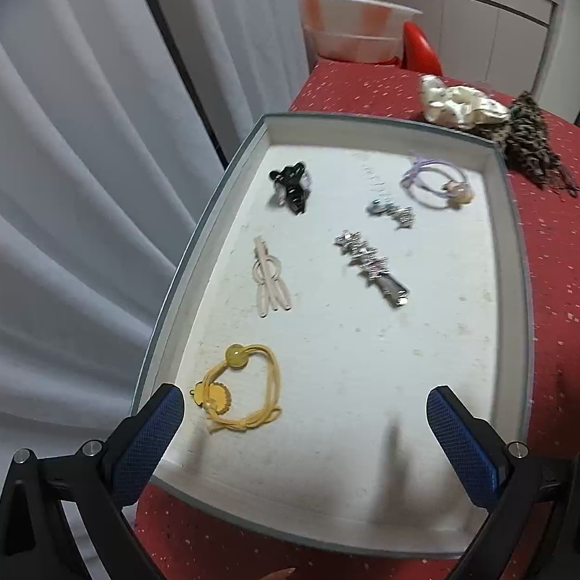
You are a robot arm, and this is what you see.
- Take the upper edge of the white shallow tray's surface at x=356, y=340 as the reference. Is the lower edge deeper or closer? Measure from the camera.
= closer
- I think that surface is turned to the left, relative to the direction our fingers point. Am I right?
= yep
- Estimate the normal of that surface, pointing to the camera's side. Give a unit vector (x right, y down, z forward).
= [-0.17, -0.42, -0.89]
